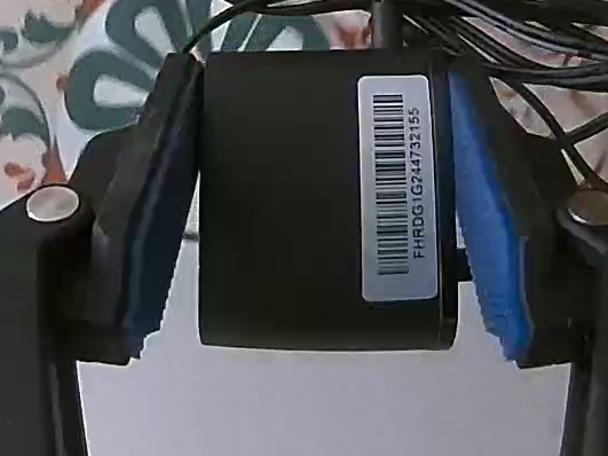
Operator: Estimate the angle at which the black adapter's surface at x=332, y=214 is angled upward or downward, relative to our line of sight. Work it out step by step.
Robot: Normal (right, down, forward): (-0.06, -0.01, -1.00)
Result: 2° up
